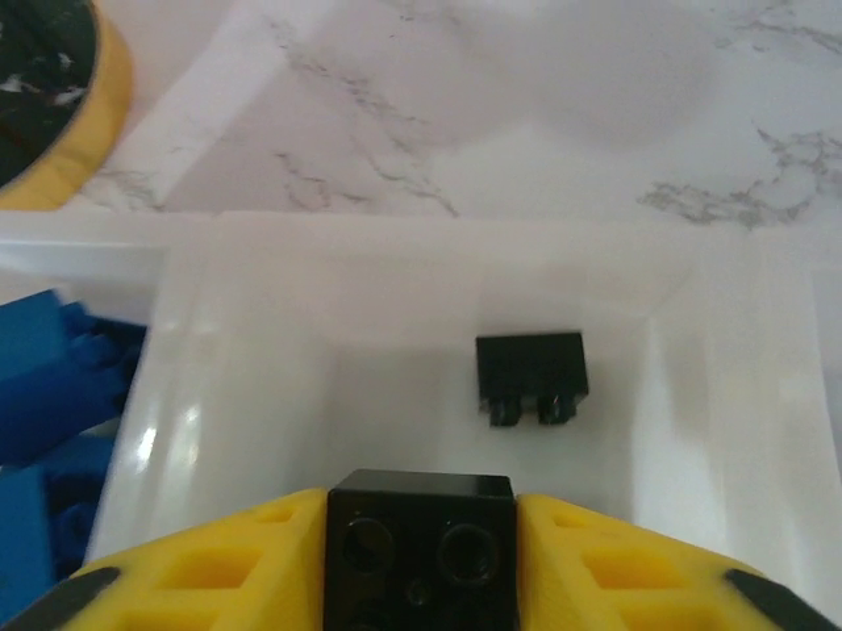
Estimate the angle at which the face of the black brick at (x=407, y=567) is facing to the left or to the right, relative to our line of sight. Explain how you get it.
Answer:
Normal (right, down, forward): x=-0.08, y=-0.17, z=-0.98
Result: 6° left
